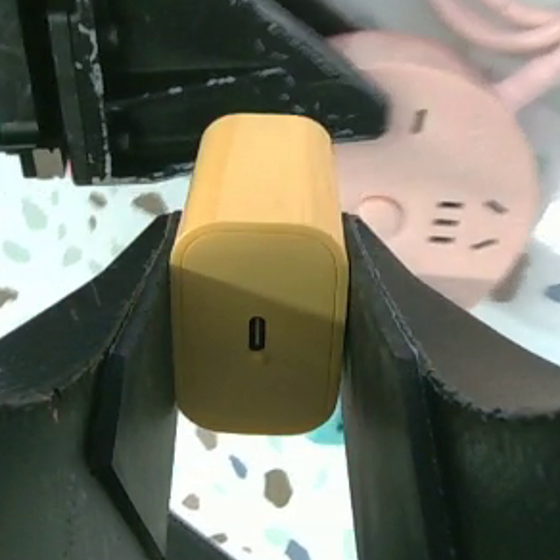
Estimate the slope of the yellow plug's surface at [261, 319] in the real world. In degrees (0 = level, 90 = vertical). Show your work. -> Normal (right, down, forward): (0.00, 0.45, -0.90)
Up: (-0.47, 0.30, -0.83)
Result: 29 deg
